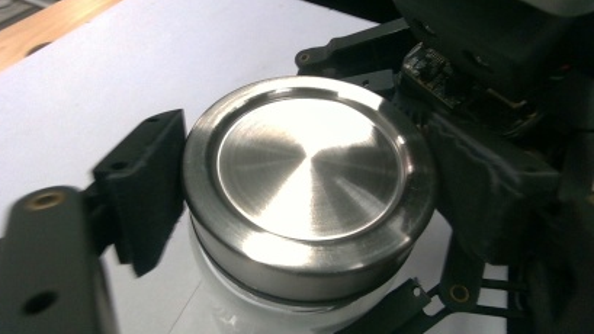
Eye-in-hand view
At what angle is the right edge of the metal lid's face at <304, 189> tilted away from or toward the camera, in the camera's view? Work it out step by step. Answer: Normal (right, down, forward): [0.02, -0.54, -0.84]
Result: away from the camera by 3°
